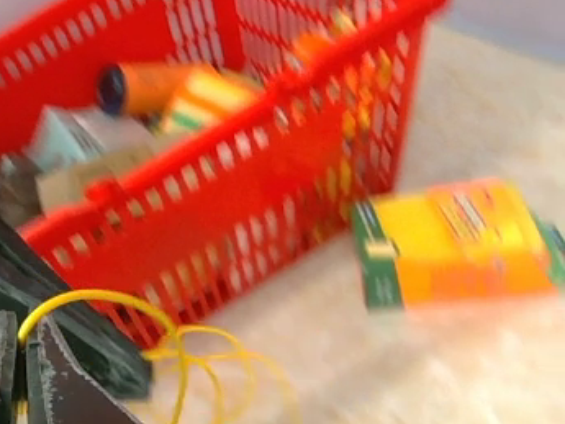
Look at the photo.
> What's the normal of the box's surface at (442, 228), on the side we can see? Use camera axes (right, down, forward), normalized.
[-0.10, -0.63, -0.77]
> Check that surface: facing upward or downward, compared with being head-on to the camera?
up
